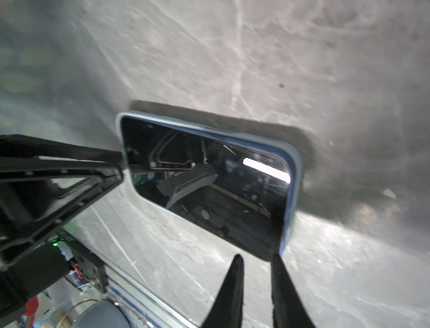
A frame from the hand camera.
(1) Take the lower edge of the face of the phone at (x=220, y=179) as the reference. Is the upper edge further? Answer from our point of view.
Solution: no
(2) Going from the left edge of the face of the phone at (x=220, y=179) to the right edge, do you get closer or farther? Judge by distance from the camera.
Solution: closer
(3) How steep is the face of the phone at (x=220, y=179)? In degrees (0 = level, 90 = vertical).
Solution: 3°
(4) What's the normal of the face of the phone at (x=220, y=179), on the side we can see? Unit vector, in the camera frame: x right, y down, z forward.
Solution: (-0.55, 0.32, -0.77)
